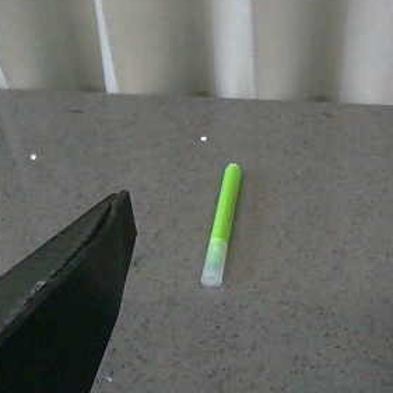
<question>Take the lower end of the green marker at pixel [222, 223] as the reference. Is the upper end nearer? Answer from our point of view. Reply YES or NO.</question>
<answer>NO</answer>
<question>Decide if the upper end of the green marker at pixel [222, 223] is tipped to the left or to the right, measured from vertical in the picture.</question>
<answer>Right.</answer>
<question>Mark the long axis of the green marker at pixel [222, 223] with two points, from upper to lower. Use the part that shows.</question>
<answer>[234, 164] and [210, 286]</answer>
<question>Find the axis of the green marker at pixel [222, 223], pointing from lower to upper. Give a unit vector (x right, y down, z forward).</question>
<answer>(0.17, -0.68, 0.71)</answer>
